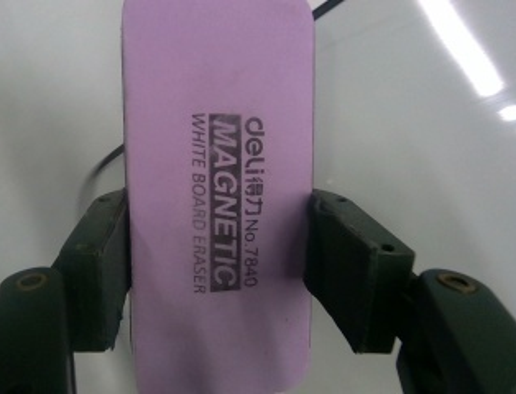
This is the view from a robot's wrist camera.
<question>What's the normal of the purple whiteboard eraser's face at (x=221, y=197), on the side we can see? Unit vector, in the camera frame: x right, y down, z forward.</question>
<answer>x=0.30, y=0.09, z=-0.95</answer>
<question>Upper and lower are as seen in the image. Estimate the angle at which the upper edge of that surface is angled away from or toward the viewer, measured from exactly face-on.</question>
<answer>toward the viewer by 6°</answer>
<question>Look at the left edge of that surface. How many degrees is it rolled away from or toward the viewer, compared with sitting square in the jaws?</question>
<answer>toward the viewer by 6°</answer>
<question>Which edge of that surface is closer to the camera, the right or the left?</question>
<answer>the left edge</answer>
